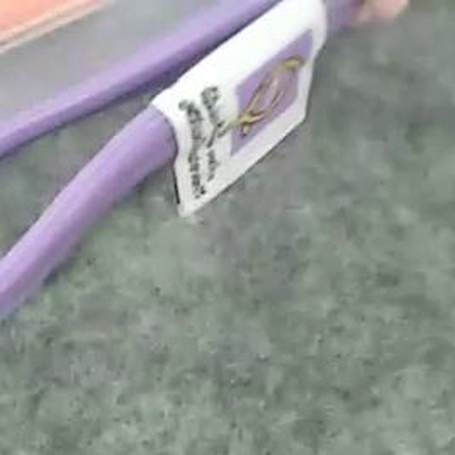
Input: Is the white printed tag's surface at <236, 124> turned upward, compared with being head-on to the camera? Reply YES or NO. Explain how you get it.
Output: Normal (right, down, forward): (0.68, 0.46, -0.57)
Result: NO
